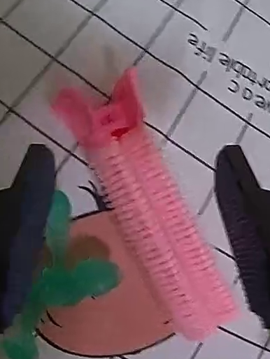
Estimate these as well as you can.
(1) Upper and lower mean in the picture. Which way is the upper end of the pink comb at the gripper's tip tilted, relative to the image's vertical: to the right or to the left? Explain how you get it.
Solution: Ends: upper (85, 79); lower (214, 332)
Result: Left.
